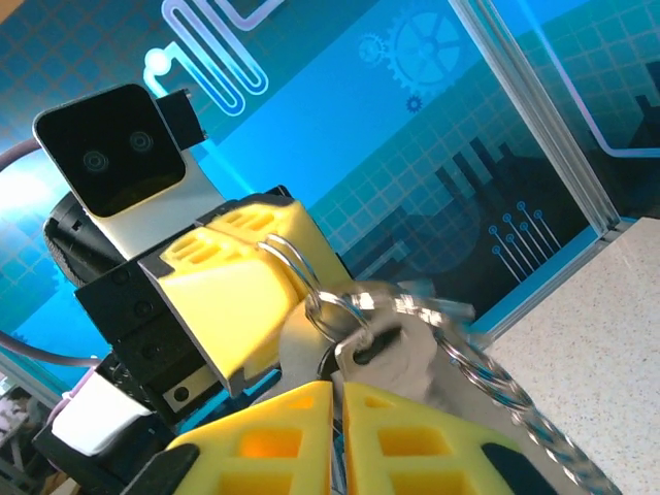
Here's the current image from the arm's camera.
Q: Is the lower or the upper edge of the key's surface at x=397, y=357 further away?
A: Lower.
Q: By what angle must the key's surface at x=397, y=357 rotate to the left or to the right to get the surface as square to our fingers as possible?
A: Turn it 5° right.
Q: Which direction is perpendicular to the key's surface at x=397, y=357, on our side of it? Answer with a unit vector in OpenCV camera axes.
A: x=-0.10, y=0.20, z=-0.98
